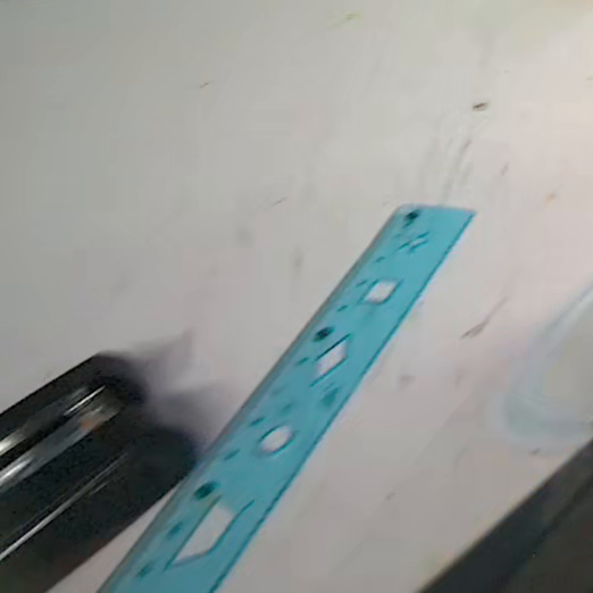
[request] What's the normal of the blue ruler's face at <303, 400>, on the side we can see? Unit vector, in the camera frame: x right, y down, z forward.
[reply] (-0.37, -0.60, -0.71)
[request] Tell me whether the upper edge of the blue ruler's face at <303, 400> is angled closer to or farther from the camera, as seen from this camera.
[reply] Farther
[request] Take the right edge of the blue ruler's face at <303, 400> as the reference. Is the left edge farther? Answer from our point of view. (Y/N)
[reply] Y
